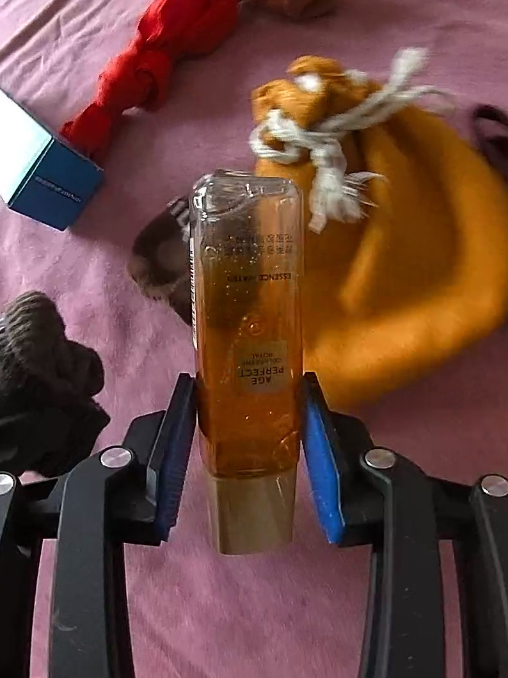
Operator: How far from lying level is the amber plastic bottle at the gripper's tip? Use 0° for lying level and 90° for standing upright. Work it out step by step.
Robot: Ends: upper [243, 171]; lower [250, 553]
Axis, lower to upper (right, down, forward): x=-0.01, y=-0.97, z=-0.25
Up: x=-0.31, y=-0.03, z=-0.95
Result: 15 degrees
